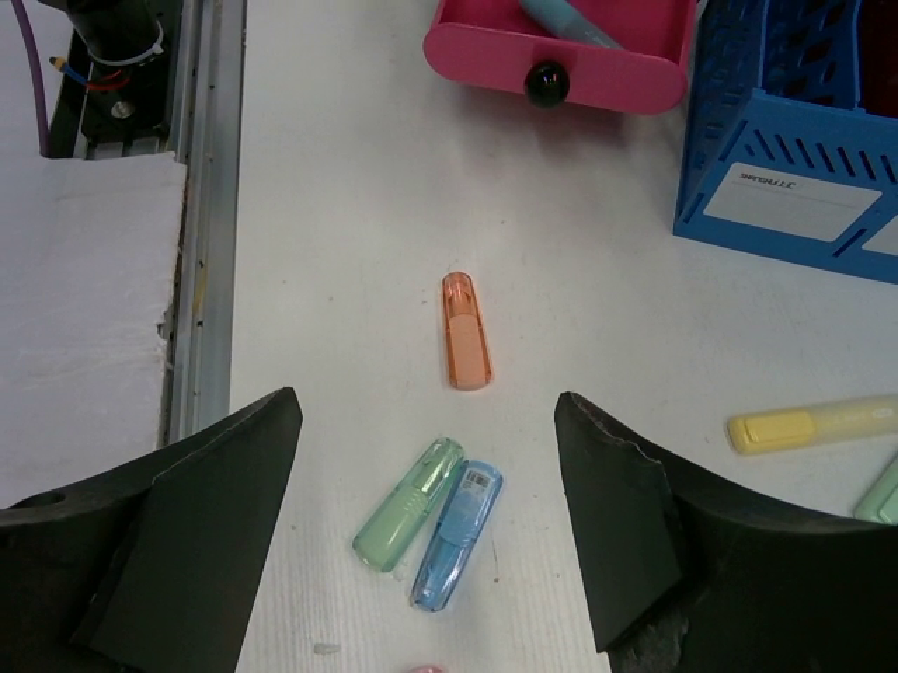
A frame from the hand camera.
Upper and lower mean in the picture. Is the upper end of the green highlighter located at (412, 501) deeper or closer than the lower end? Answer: deeper
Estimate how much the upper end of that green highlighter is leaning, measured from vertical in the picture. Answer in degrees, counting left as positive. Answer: -35
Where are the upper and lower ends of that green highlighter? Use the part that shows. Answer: (454, 441) and (367, 564)
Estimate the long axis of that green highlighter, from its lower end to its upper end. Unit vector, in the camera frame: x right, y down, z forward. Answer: [0.56, -0.71, 0.42]
